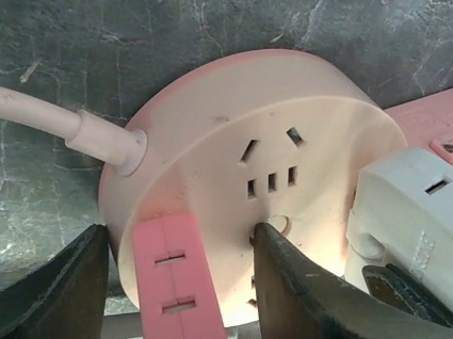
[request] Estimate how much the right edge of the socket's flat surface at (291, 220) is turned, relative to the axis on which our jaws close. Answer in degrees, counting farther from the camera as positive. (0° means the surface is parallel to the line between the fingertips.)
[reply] 18
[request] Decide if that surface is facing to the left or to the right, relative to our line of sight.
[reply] Right
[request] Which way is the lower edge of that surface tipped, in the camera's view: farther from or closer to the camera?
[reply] Farther
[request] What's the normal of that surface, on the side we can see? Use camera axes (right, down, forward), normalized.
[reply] [0.39, 0.58, -0.72]
